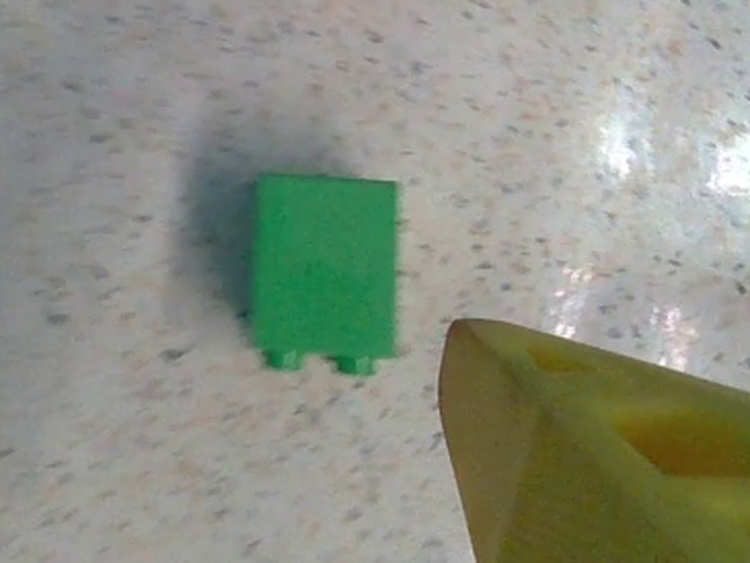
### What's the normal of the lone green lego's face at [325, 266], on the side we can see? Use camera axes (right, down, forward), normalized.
x=0.10, y=0.04, z=-0.99

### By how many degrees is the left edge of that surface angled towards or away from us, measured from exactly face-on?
2 degrees towards

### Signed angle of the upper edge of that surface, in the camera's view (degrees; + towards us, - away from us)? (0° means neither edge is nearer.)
2

